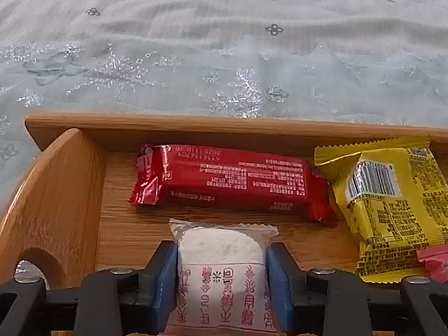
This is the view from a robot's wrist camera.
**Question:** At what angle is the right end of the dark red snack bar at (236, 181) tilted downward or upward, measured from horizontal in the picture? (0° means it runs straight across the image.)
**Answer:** 7 degrees downward

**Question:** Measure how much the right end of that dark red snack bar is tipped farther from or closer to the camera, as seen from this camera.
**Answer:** 6 degrees farther from the camera

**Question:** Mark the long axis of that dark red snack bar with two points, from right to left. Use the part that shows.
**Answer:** (339, 193) and (133, 167)

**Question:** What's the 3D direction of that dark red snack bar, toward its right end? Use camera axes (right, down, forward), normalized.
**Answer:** x=0.99, y=0.13, z=0.06

